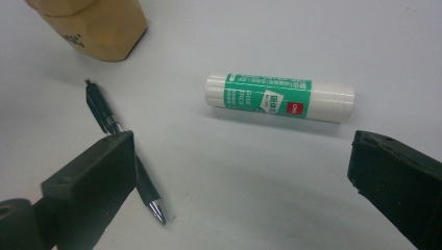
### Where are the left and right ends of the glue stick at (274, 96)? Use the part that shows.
(206, 88) and (352, 105)

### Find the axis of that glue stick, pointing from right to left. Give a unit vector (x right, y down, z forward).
(-0.96, -0.15, 0.25)

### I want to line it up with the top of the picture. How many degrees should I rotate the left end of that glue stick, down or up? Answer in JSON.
{"turn": "down", "degrees": 7}

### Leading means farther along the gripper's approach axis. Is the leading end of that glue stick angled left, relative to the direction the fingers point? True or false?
true

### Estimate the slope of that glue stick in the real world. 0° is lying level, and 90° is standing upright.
0 deg

